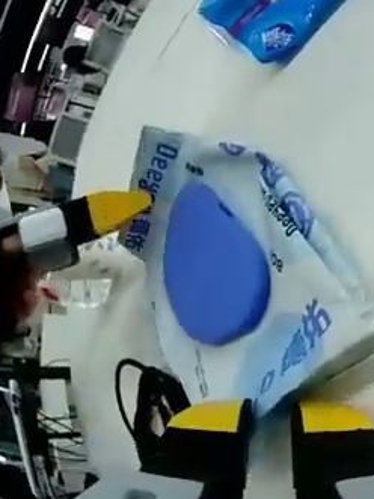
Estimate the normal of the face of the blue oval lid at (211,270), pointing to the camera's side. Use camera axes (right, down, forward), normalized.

[-0.86, -0.18, -0.48]

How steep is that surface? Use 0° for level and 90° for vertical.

3 degrees

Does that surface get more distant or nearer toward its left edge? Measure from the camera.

More distant

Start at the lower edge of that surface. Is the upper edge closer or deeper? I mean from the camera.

Deeper

